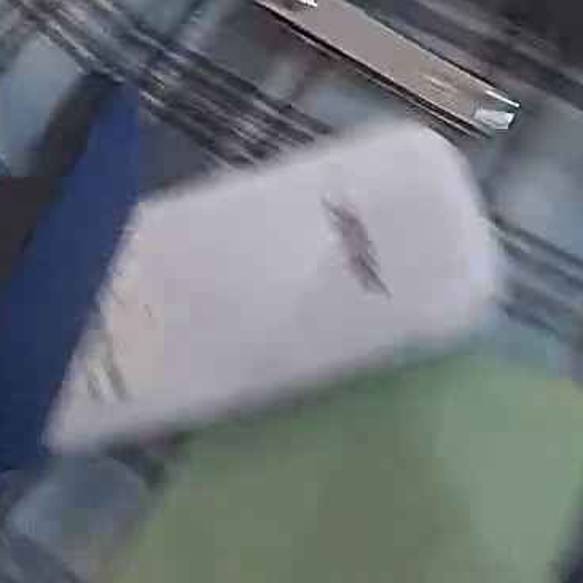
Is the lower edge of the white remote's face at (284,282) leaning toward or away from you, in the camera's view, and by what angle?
8 degrees toward.
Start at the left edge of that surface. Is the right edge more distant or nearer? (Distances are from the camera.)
Nearer.
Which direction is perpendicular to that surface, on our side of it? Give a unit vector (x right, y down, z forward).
x=-0.15, y=-0.12, z=-0.98
